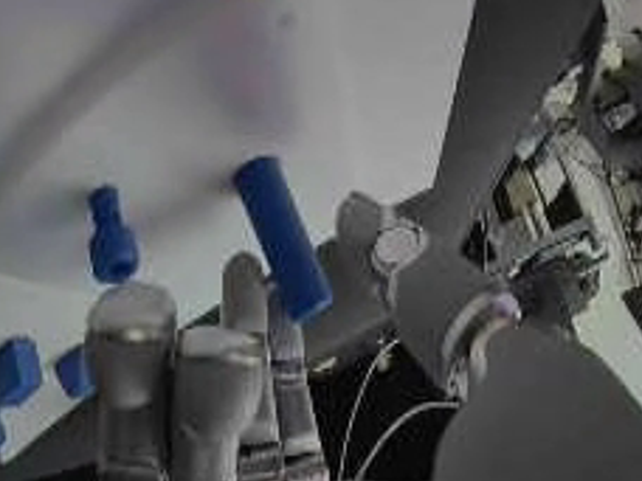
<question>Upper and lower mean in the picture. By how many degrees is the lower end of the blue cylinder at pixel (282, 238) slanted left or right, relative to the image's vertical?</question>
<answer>Right by 21 degrees</answer>
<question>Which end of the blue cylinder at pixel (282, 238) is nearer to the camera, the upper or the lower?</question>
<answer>Lower</answer>
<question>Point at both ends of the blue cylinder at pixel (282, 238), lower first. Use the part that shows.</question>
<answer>(313, 315) and (252, 160)</answer>
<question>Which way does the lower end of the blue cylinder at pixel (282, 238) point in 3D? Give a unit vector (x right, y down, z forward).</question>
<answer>x=0.43, y=0.83, z=-0.36</answer>
